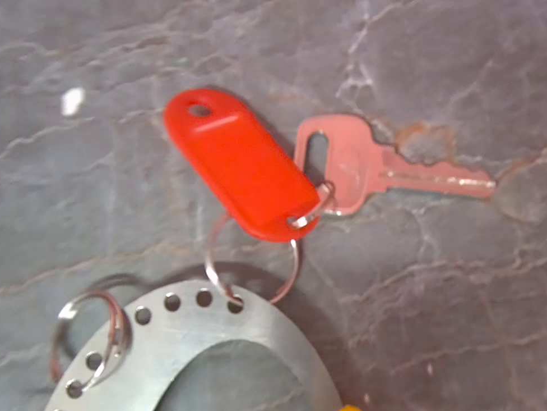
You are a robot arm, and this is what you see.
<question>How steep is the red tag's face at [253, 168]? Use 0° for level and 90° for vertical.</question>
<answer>12°.</answer>
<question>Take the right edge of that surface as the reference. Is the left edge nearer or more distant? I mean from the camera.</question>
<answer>More distant.</answer>
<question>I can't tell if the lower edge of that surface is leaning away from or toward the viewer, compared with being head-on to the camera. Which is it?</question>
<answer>Toward the viewer.</answer>
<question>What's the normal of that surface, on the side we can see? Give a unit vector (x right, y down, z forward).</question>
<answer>[-0.10, -0.48, -0.87]</answer>
